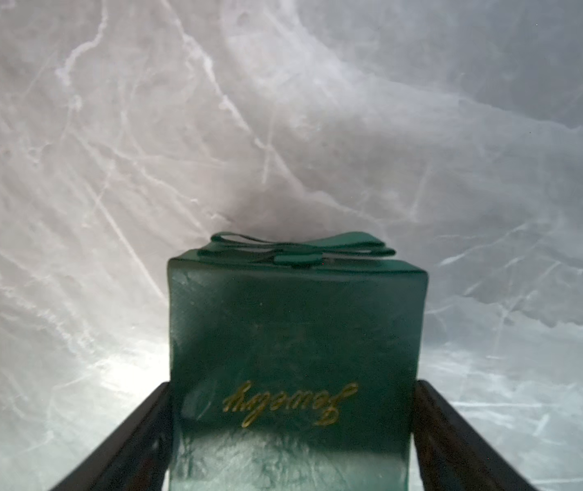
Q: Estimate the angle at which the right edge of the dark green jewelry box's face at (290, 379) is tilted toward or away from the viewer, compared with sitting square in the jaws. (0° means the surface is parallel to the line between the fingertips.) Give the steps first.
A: Normal (right, down, forward): [0.03, 0.16, -0.99]
Line between the fingertips: [1.00, 0.01, -0.02]
Result: 3 deg away from the viewer.
